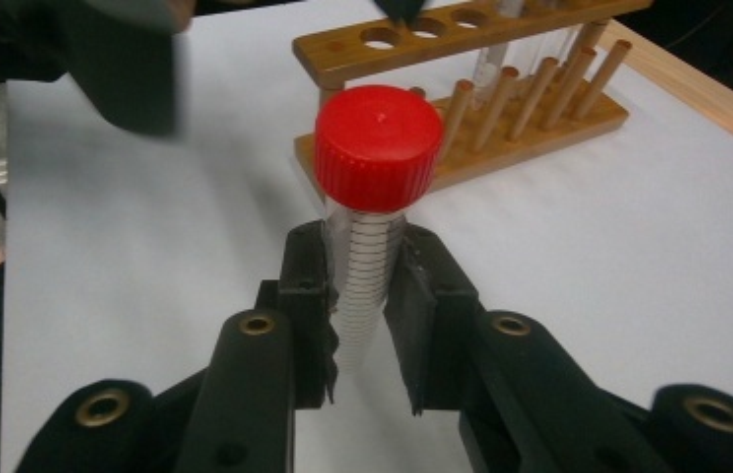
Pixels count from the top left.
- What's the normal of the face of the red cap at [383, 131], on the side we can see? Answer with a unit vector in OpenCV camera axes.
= x=0.12, y=-0.62, z=-0.78
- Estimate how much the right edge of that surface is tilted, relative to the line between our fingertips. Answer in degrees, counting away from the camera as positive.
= 1
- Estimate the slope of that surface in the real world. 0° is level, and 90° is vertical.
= 1°.
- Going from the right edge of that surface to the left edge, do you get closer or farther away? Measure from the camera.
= Closer.
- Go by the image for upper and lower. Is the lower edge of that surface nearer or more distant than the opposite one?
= Nearer.
